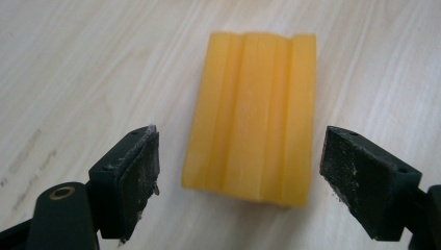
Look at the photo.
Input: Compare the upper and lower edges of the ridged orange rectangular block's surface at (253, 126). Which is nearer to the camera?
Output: lower
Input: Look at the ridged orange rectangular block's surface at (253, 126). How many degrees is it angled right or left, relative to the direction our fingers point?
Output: left by 10°
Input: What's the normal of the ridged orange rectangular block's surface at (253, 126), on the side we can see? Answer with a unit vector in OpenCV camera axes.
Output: [-0.14, -0.26, -0.95]
